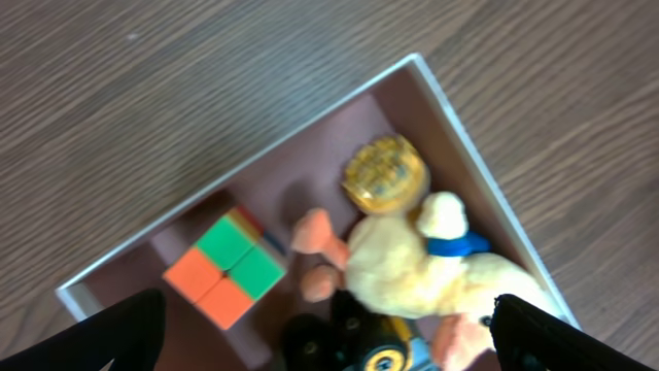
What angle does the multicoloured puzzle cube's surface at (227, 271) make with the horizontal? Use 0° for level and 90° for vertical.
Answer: 2°
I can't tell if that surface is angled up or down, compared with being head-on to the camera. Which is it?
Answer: down
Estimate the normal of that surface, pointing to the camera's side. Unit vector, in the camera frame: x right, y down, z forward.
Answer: x=0.13, y=0.08, z=-0.99
